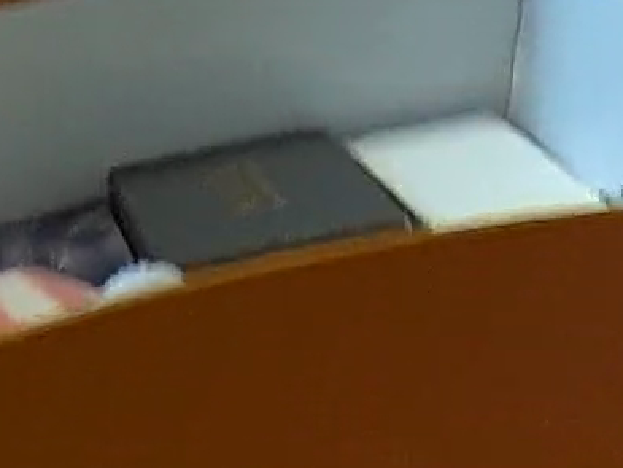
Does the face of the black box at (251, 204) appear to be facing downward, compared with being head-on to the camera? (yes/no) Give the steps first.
Normal (right, down, forward): [0.01, -0.86, -0.50]
Result: no
